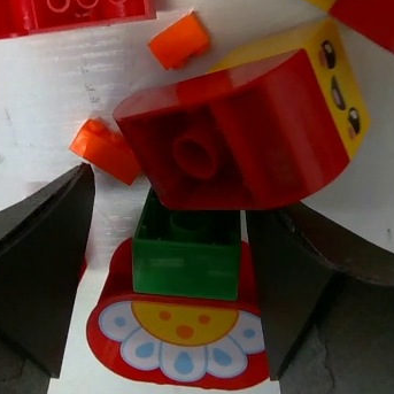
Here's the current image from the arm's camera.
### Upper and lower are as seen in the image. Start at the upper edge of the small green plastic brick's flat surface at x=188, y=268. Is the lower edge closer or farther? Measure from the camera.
Farther

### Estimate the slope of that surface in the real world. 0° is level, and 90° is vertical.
3 degrees

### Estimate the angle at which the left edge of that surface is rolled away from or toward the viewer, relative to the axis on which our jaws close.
7 degrees away

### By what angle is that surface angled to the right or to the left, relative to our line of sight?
9 degrees left

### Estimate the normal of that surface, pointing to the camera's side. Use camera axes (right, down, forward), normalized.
(-0.10, 0.48, -0.87)

